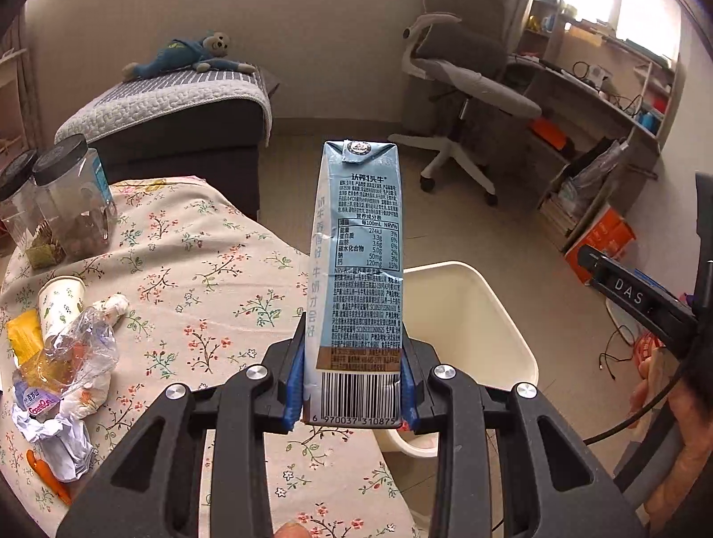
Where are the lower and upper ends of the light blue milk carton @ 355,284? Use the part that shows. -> 347,427 and 361,140
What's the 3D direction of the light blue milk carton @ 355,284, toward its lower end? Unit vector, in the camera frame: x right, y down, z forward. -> (-0.05, 0.97, -0.25)
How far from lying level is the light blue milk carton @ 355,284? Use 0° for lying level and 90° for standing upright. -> 27 degrees
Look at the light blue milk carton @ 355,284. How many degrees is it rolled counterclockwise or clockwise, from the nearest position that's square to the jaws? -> 3 degrees clockwise
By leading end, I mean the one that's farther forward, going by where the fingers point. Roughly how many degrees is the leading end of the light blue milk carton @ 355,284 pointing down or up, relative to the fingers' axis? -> 57 degrees up
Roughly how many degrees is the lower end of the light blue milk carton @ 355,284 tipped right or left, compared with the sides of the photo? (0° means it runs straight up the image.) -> 3 degrees left
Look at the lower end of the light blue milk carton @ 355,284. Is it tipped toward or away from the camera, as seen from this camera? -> toward the camera
